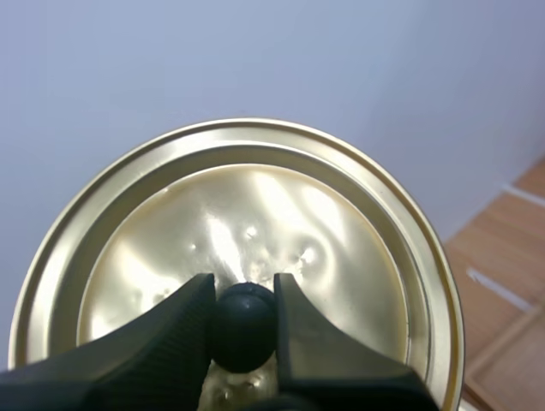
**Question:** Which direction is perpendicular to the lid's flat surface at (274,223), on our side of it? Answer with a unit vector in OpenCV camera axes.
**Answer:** [0.00, -0.23, -0.97]

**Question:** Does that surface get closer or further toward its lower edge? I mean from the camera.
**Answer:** closer

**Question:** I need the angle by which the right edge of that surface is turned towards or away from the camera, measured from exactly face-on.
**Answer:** 0°

